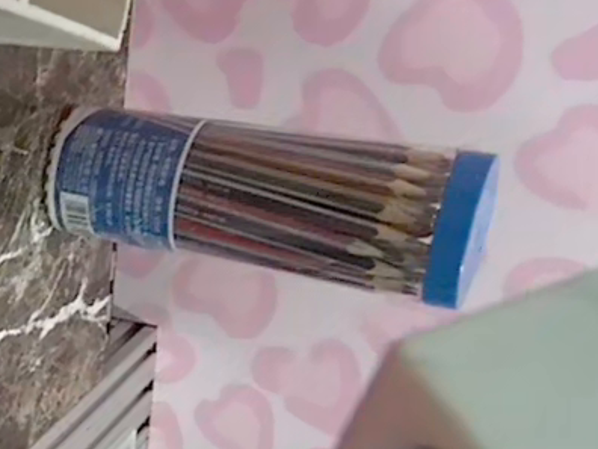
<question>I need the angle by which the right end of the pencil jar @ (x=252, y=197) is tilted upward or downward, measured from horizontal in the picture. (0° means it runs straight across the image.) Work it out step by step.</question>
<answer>Ends: right (x=486, y=235); left (x=48, y=163)
Result: 9 degrees down.</answer>
